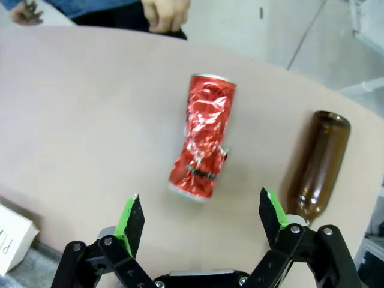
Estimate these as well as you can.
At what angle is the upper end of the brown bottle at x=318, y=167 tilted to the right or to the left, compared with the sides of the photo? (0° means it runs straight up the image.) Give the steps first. Ends: upper x=334, y=113; lower x=298, y=219
Result: 19° to the right.
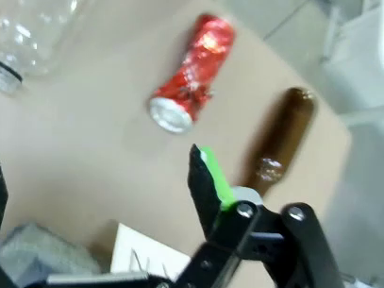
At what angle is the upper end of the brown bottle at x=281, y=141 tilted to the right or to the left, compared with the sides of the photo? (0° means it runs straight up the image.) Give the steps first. Ends: upper x=305, y=89; lower x=254, y=191
Result: 27° to the right.
